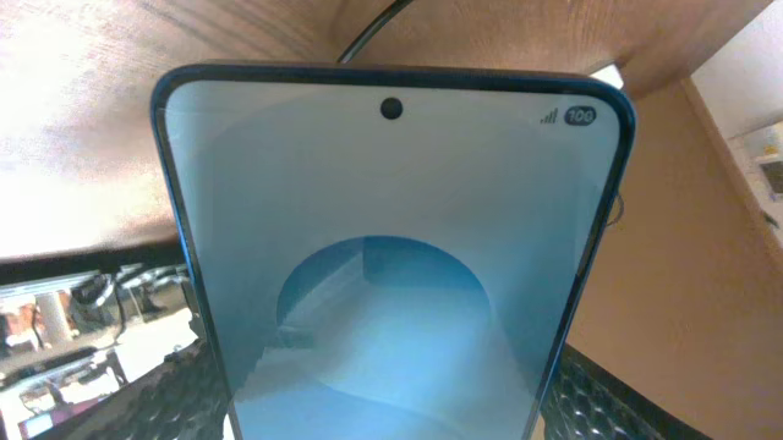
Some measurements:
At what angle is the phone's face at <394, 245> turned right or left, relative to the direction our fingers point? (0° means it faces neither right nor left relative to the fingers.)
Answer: 1 degree left
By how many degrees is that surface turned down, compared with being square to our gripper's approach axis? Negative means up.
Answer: 0
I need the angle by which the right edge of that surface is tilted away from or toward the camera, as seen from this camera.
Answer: 1 degree toward
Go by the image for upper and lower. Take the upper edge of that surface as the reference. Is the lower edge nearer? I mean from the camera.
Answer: no
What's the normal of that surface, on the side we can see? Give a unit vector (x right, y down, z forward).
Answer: (-0.03, 0.43, -0.90)
